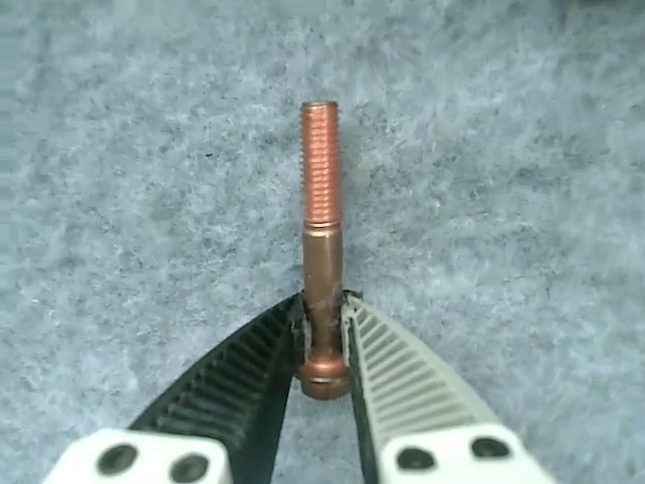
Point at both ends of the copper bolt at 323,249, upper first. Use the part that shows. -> 320,102 and 326,399
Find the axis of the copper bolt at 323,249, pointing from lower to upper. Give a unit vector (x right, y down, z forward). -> [-0.02, -0.96, -0.26]
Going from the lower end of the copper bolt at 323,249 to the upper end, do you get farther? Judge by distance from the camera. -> no
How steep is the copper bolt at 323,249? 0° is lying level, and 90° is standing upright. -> 1 degree
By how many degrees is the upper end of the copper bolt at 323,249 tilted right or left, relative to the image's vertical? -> left by 1 degree
